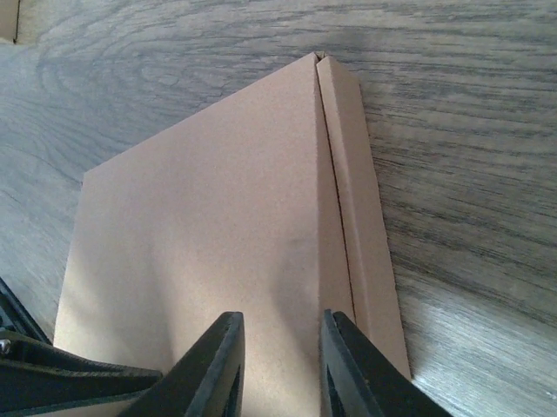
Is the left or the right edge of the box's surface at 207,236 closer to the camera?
The right edge.
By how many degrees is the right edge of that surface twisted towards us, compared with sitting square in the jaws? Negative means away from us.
38
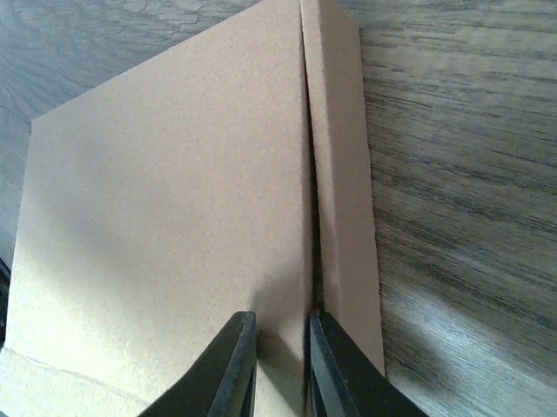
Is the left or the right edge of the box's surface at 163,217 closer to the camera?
The right edge.
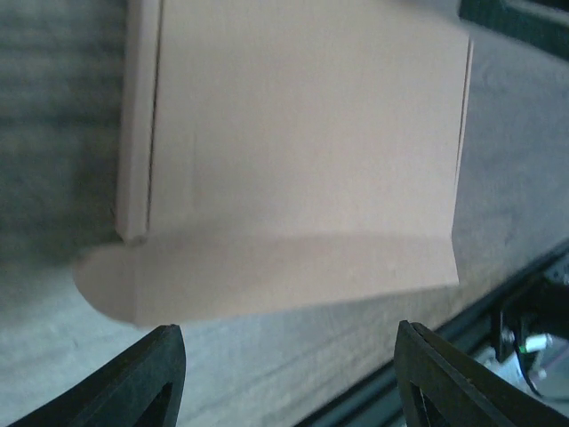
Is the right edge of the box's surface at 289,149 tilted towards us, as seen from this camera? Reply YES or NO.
NO
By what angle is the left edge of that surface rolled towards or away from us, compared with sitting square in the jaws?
35 degrees towards us.
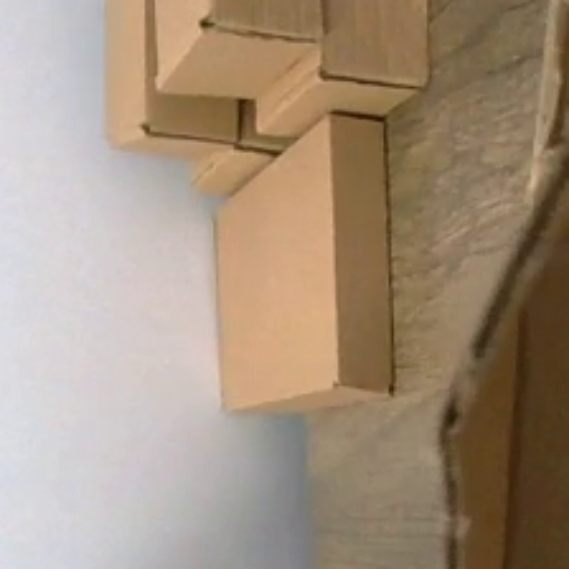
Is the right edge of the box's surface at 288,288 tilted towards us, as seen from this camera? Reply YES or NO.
YES
